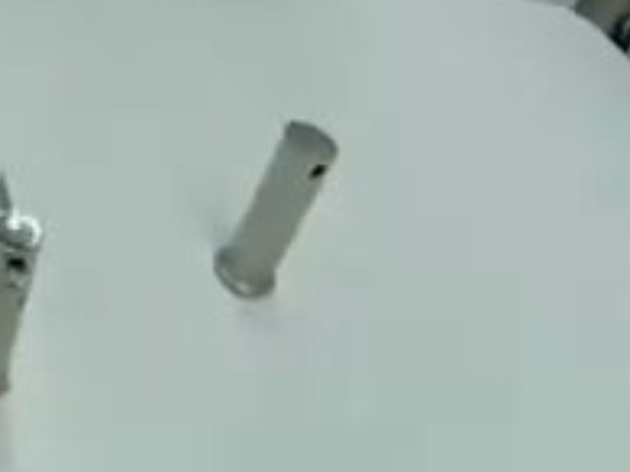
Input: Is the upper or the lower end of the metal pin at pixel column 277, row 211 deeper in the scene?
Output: The lower end.
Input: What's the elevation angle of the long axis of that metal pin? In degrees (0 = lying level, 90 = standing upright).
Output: 89°.
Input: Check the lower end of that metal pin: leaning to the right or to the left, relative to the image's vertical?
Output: To the left.
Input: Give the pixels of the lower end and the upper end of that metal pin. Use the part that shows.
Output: column 233, row 291 and column 316, row 129
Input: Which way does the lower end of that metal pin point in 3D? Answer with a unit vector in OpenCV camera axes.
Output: [-0.44, 0.70, 0.57]
